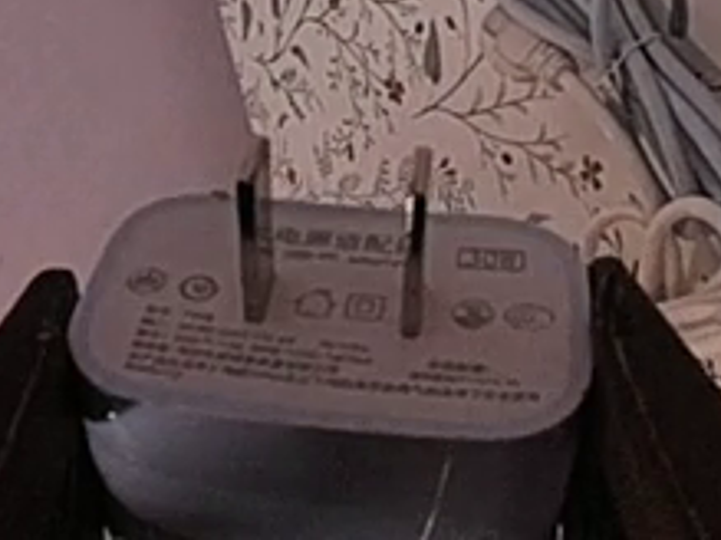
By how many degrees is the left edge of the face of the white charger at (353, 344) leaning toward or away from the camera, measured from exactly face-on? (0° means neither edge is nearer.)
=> toward by 4 degrees
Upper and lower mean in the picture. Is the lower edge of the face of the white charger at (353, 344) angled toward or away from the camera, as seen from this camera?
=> toward
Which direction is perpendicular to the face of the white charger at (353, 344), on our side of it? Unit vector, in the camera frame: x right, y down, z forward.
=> [0.06, -0.48, -0.87]
